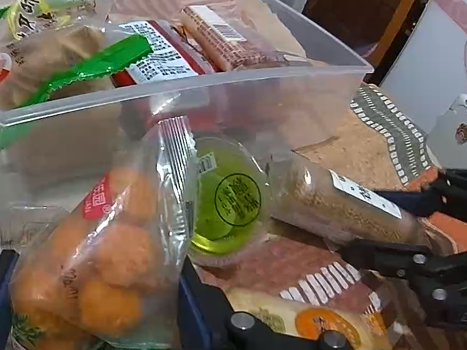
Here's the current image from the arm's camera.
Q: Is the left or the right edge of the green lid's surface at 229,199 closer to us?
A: the right edge
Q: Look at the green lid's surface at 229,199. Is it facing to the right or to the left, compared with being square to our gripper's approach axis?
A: to the left
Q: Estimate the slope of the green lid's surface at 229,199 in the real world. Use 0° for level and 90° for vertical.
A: 58 deg
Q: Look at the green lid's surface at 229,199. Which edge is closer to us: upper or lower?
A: the upper edge
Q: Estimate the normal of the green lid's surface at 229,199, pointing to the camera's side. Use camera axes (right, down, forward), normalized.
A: [-0.26, 0.10, -0.96]
